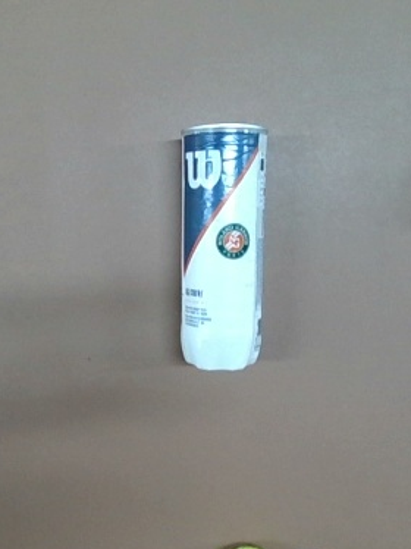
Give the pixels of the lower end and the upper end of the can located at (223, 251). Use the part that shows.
(217, 369) and (228, 124)
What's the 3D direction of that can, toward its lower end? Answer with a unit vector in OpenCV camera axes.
[-0.03, 0.99, 0.11]
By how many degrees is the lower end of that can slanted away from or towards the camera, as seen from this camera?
4 degrees away
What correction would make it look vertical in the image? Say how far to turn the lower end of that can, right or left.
turn it 3 degrees right
